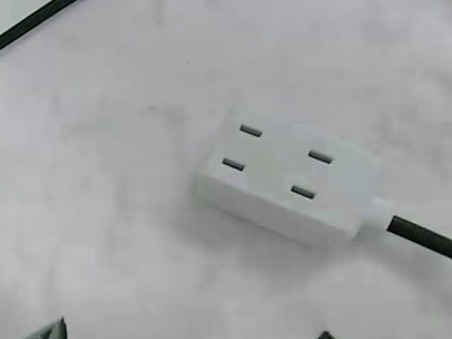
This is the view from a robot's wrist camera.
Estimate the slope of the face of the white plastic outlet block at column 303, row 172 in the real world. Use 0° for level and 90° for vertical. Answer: 2°
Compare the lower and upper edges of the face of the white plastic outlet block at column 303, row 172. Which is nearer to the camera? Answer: Lower
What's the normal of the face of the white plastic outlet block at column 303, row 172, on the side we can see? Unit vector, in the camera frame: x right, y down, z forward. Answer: (0.02, -0.38, -0.92)
